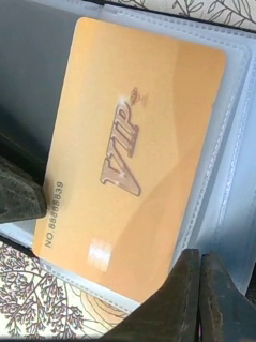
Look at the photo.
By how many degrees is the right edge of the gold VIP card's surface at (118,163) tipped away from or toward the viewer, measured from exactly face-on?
Toward the viewer by 30 degrees.
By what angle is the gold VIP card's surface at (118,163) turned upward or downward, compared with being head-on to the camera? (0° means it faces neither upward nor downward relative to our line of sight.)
Downward by 3 degrees.
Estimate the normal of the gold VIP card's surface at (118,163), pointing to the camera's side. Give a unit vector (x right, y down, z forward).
x=-0.48, y=0.06, z=-0.88
